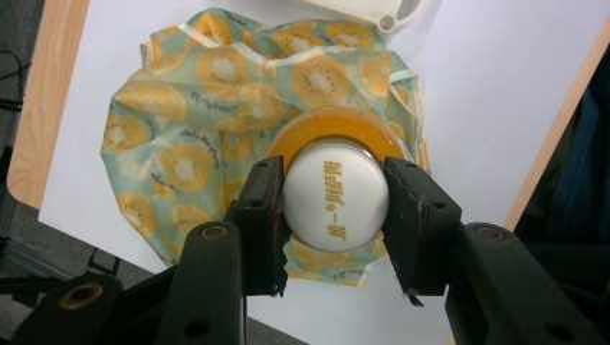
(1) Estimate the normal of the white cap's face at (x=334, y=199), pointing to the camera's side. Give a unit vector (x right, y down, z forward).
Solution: [-0.08, 0.20, -0.98]
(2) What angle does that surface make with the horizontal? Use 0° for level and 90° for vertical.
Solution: 7 degrees
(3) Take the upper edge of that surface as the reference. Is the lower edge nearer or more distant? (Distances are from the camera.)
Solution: more distant
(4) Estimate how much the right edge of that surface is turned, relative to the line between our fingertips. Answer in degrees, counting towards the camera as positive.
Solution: 5
